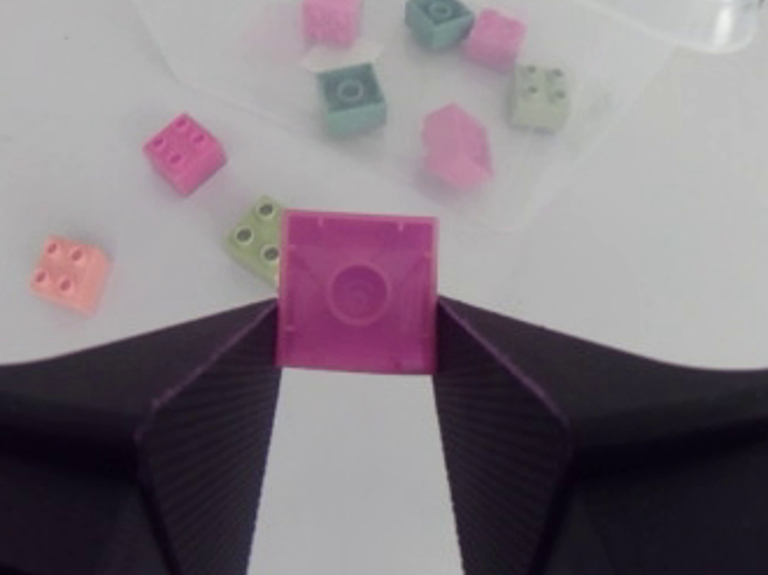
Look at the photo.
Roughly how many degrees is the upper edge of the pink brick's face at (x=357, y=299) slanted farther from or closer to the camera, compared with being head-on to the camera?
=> 2 deg closer
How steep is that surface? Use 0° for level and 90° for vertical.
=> 21 deg
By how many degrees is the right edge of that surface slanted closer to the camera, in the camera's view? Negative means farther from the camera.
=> 3
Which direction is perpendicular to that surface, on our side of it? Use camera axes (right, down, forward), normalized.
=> (0.00, 0.02, -1.00)
